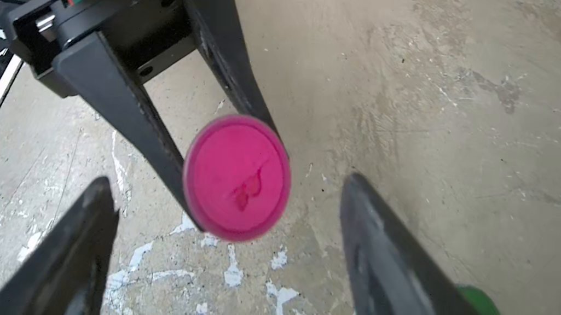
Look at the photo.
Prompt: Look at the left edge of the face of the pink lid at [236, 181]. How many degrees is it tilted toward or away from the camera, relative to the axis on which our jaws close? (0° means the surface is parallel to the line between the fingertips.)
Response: 0°

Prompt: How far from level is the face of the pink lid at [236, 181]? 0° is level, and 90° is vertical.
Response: 9°

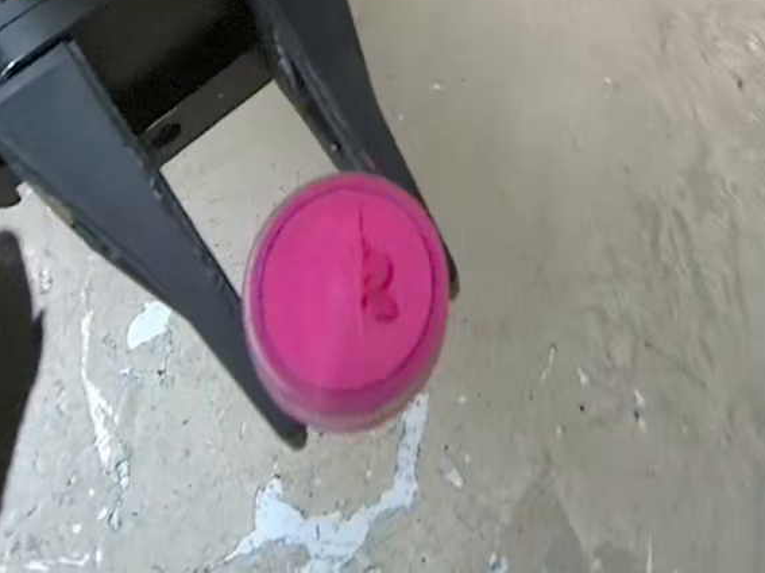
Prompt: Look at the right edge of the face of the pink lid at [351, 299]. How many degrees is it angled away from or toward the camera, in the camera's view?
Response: Toward the camera by 2°

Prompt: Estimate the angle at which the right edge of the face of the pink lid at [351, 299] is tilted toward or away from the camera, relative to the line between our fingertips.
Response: Away from the camera by 2°

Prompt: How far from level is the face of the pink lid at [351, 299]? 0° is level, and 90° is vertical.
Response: 8°

